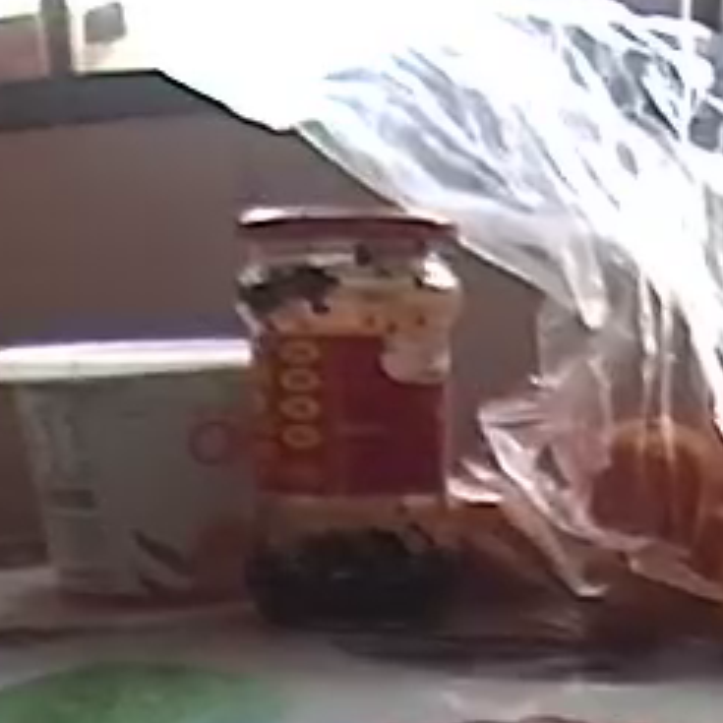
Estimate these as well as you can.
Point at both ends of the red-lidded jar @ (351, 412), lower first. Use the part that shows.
(361, 621) and (338, 207)
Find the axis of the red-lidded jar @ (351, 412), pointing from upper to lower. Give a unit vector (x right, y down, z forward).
x=0.04, y=1.00, z=0.06
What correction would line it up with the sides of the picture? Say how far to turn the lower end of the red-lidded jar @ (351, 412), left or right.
Turn it left by 3°
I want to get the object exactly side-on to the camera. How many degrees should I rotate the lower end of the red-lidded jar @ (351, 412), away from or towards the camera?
Turn it towards the camera by 5°
